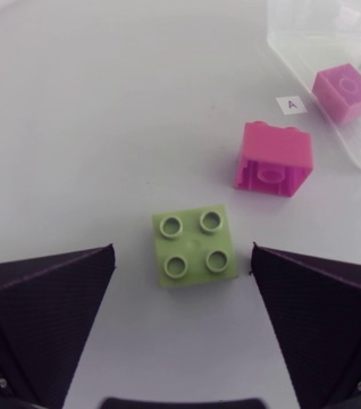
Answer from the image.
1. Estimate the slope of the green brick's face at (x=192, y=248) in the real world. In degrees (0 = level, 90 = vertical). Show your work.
Normal (right, down, forward): [-0.05, -0.27, -0.96]
Up: [-0.08, -0.34, -0.94]
Result: 5°.
